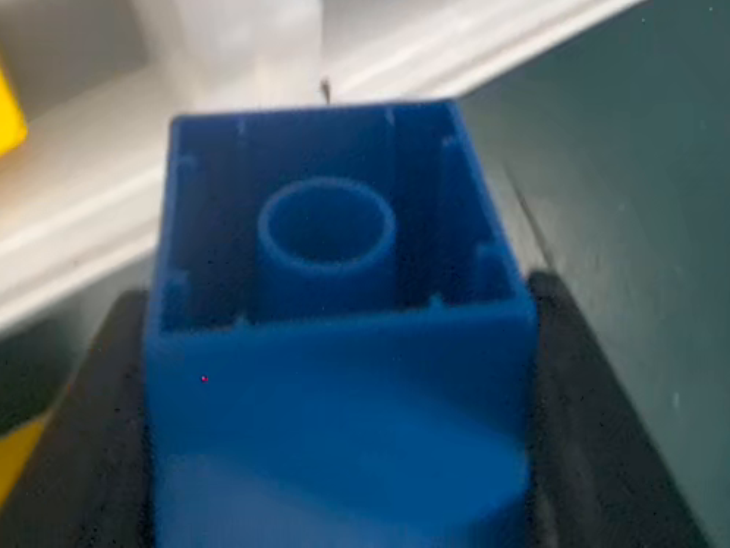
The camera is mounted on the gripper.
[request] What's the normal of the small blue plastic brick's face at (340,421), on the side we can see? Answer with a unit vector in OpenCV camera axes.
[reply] (0.11, 0.53, -0.84)
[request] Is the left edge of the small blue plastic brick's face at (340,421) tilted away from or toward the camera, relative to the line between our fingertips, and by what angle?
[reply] 4° toward the camera
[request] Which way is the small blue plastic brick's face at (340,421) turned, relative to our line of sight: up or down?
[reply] down
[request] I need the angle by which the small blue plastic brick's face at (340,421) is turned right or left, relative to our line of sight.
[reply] 6° right
